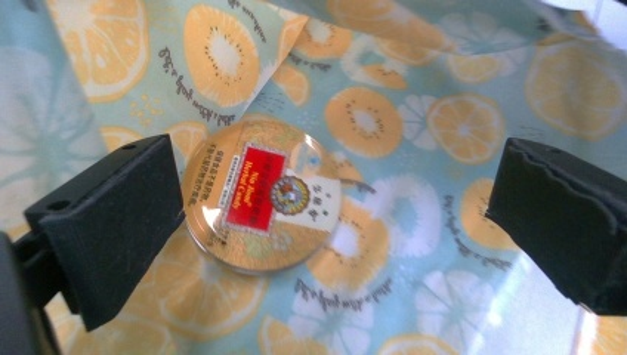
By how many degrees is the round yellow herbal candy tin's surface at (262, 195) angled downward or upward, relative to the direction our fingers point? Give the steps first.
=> Normal (right, down, forward): x=0.19, y=-0.37, z=-0.91
Fingers: x=0.00, y=-0.30, z=0.95
Result: 40 deg upward
